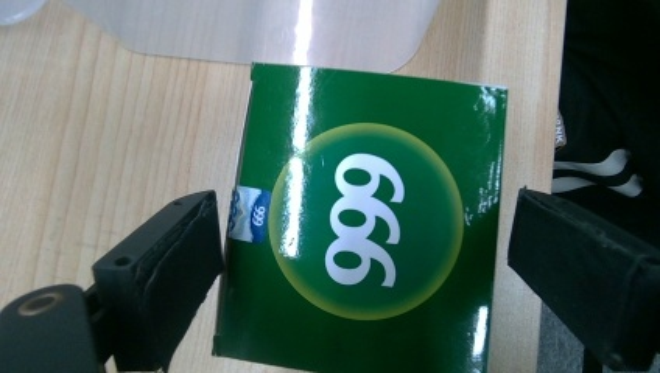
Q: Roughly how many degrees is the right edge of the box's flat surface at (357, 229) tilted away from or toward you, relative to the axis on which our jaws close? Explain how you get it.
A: Normal (right, down, forward): x=-0.07, y=-0.09, z=-0.99
Line between the fingertips: x=1.00, y=0.00, z=0.00
Result: 4° toward me.
